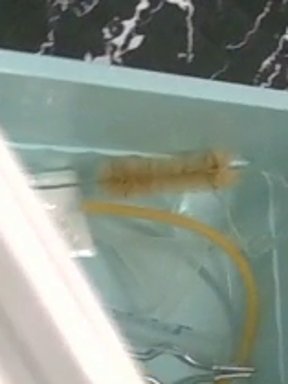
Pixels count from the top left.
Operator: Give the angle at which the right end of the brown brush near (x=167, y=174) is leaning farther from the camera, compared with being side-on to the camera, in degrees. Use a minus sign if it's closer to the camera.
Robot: 13
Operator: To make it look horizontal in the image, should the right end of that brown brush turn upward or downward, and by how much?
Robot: turn it 4° downward
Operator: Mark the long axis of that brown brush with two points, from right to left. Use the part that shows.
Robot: (x=238, y=169) and (x=97, y=180)
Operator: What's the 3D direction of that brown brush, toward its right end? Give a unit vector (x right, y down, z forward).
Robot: (0.98, -0.08, 0.19)
